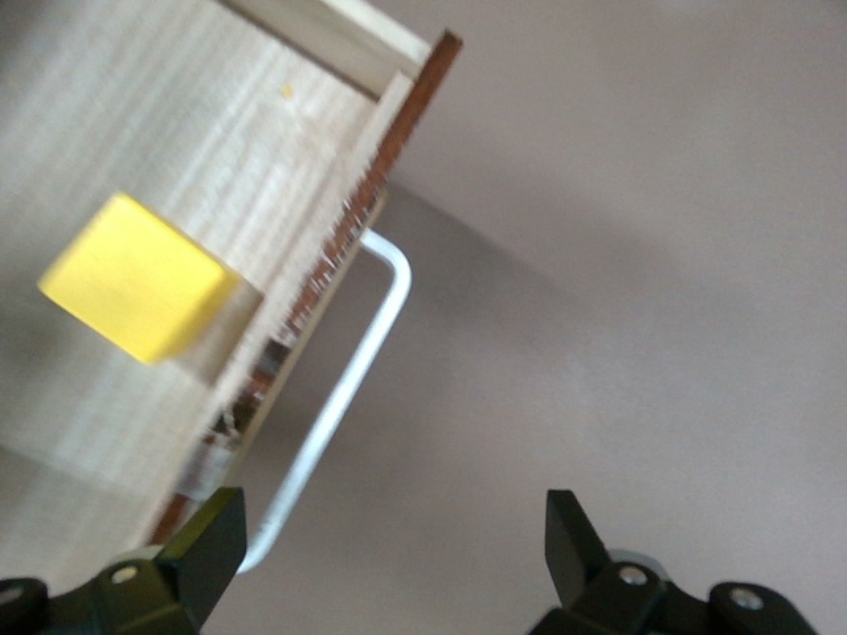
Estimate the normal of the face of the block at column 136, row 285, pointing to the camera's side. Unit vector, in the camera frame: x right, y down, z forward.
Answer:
[0.17, -0.02, -0.98]
